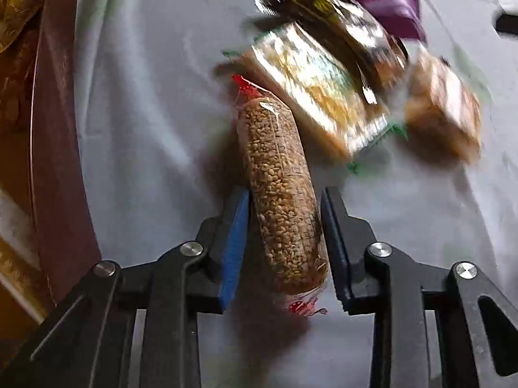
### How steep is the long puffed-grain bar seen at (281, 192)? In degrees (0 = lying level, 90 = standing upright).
7°.

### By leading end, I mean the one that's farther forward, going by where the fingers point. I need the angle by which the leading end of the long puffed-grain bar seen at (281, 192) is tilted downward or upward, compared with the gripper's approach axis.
42° up.

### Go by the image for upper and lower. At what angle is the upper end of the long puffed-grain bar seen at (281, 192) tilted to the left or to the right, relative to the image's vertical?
13° left.

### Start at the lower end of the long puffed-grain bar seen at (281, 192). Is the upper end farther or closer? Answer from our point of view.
Farther.

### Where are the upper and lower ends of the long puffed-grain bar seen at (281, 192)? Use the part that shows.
(260, 91) and (305, 292)

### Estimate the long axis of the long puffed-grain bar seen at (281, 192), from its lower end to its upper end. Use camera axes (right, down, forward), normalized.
x=-0.17, y=-0.93, z=0.31

